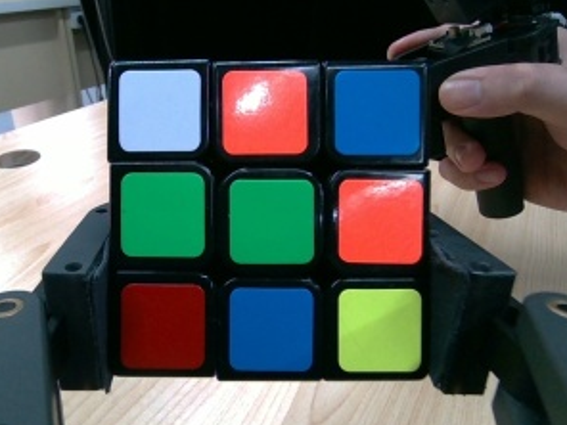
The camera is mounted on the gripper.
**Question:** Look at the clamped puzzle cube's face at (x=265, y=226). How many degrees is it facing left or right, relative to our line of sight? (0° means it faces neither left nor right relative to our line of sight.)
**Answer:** right by 5°

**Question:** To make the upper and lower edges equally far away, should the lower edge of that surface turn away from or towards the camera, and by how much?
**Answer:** turn it towards the camera by 3°

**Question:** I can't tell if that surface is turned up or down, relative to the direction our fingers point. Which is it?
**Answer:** up

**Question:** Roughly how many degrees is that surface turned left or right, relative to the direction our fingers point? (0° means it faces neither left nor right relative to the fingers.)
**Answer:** left by 2°

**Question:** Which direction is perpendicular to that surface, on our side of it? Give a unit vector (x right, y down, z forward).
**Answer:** [0.13, 0.02, -0.99]

